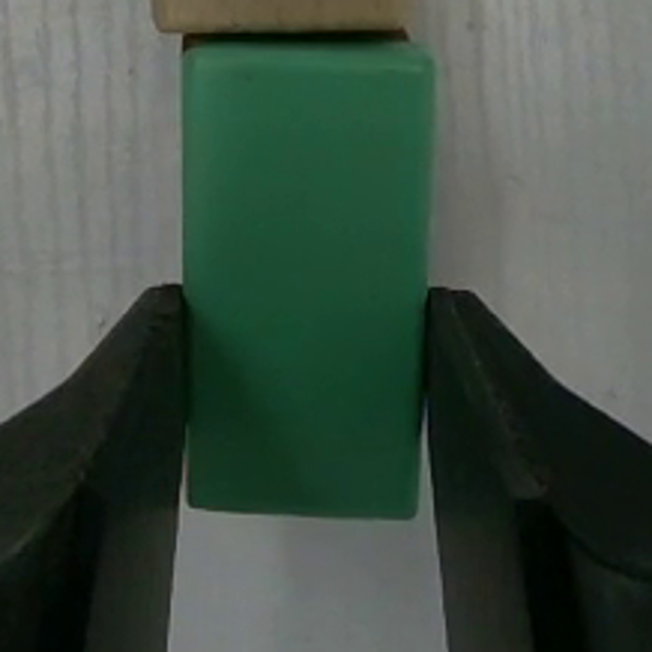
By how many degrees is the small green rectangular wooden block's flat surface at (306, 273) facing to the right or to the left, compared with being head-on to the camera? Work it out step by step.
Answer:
Normal (right, down, forward): (0.04, 0.32, -0.95)
Result: Right by 1°.
